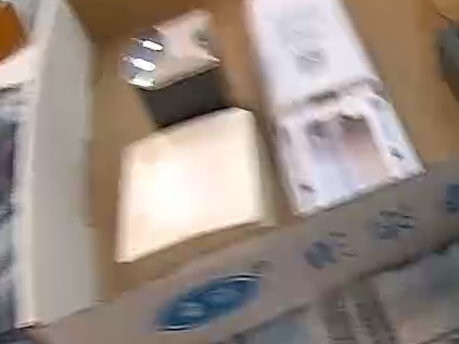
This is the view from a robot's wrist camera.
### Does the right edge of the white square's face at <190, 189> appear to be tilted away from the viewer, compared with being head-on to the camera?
Nope

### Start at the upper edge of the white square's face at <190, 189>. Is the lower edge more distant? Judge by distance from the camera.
Nope

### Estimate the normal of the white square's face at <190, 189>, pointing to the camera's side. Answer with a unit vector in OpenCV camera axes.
[-0.33, -0.64, -0.69]

